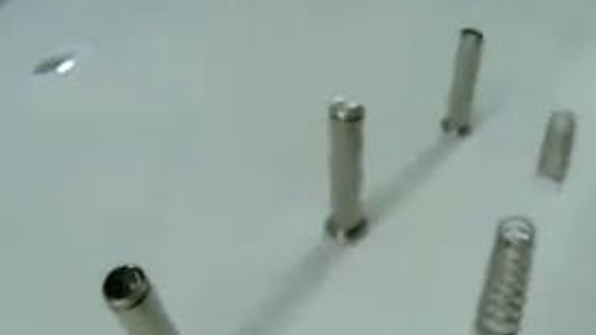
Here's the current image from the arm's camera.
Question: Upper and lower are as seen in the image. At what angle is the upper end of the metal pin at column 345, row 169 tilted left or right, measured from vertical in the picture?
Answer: 0°

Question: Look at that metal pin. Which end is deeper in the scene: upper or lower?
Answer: Lower

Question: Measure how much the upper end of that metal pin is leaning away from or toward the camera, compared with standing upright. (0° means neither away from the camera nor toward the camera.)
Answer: Away by 1°

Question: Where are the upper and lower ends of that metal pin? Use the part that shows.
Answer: column 345, row 98 and column 346, row 240

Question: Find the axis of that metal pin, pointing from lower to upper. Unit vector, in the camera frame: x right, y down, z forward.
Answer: [-0.08, -0.79, -0.60]

